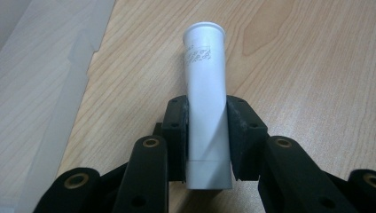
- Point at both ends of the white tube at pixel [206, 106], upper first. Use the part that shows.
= [202, 22] and [210, 189]
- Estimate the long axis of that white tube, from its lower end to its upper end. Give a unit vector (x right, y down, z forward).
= x=-0.02, y=-0.96, z=0.28
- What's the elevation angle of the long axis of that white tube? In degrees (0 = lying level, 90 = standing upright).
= 8°
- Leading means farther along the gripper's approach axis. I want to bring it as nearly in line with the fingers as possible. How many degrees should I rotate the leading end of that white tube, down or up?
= turn it down by 56°
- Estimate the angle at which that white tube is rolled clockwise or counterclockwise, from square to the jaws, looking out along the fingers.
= counterclockwise by 1°
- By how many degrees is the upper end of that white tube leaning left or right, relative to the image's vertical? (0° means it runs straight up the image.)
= left by 3°
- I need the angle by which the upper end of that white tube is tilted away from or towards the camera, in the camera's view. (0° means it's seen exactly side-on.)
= away by 19°
